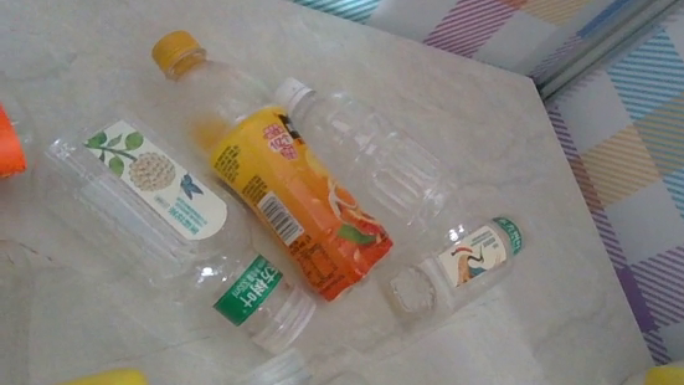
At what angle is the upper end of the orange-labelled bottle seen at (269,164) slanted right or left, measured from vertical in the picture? 40° left
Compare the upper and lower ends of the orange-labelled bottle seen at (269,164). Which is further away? upper
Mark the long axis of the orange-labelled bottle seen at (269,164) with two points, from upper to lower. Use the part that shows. (163,37) and (363,277)
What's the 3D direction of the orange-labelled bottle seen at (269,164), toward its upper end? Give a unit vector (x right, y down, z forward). [-0.64, -0.76, 0.11]
